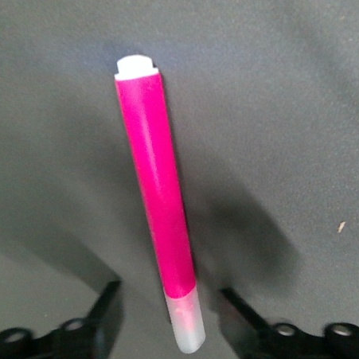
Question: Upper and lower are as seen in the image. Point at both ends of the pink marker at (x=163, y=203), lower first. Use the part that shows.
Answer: (x=192, y=352) and (x=134, y=55)

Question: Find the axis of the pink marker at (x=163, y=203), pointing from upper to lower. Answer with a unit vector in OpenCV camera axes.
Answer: (0.15, 0.91, 0.38)

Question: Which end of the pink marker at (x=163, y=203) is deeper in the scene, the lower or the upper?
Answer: The lower end

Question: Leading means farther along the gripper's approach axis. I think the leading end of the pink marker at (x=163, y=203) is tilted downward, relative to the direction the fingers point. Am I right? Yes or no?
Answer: Yes

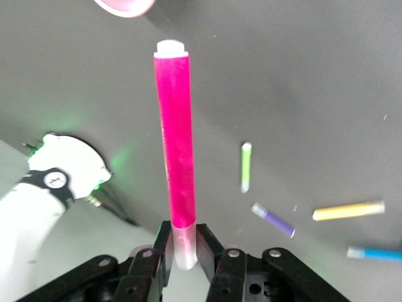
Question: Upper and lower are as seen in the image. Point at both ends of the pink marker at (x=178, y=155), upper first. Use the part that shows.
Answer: (x=170, y=40) and (x=186, y=269)

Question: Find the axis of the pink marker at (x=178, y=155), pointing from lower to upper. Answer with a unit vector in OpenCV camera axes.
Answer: (-0.02, -0.90, -0.44)

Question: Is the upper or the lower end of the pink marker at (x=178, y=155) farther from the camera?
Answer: The lower end

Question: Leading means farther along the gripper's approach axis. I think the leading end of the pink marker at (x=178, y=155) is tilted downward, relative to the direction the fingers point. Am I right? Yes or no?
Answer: Yes

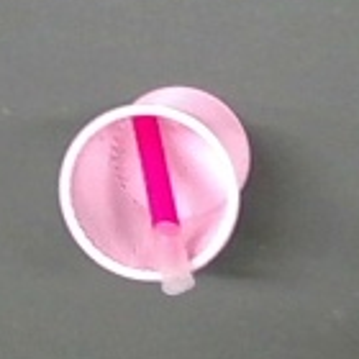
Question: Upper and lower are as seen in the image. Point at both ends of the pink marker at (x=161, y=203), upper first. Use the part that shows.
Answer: (x=144, y=114) and (x=179, y=293)

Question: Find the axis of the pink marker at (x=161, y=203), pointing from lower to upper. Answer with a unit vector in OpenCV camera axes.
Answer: (-0.16, -0.74, 0.65)

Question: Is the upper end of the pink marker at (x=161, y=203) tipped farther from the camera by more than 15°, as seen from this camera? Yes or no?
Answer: Yes

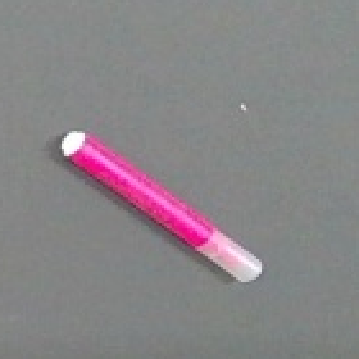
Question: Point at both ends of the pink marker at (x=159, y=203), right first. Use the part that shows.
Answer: (x=257, y=276) and (x=66, y=135)

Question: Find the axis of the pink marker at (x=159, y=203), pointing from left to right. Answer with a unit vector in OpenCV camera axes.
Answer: (0.72, 0.59, 0.36)

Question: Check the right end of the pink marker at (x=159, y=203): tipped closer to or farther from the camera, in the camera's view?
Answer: Farther from the camera

